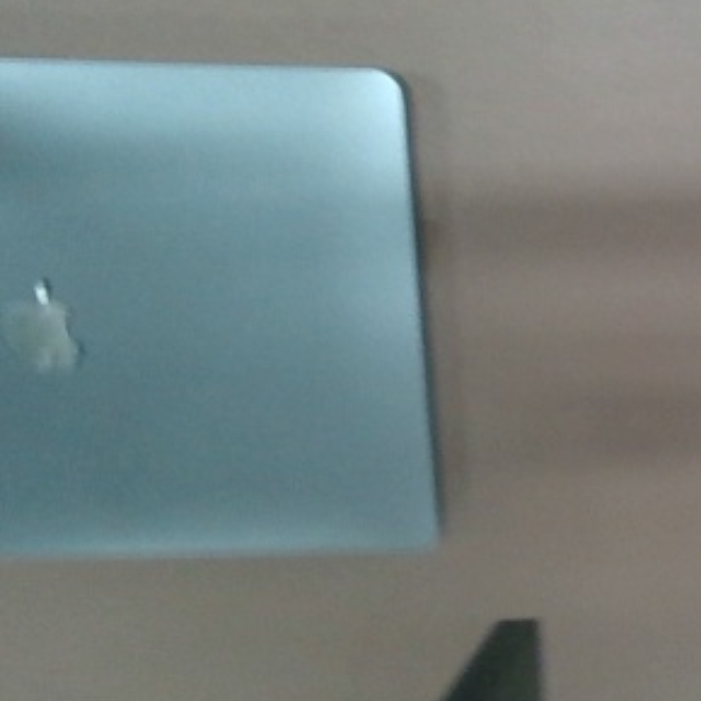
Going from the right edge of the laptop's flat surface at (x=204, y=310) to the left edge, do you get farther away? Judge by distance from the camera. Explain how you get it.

Normal (right, down, forward): [-0.31, 0.31, -0.90]
Result: yes

